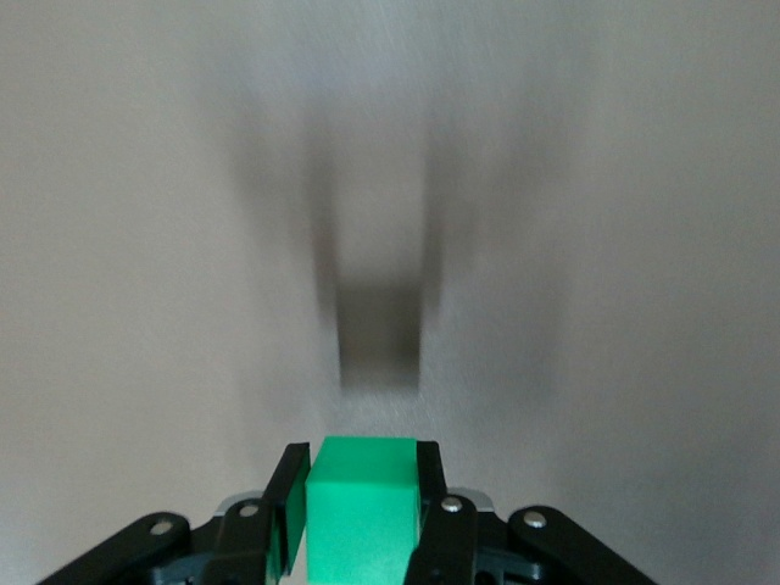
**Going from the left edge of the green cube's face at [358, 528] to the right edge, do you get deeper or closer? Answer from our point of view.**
Closer.

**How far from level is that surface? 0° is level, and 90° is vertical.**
17 degrees.

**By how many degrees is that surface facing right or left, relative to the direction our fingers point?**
Left by 6 degrees.

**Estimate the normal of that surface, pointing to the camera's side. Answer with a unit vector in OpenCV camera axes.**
x=-0.10, y=0.07, z=-0.99

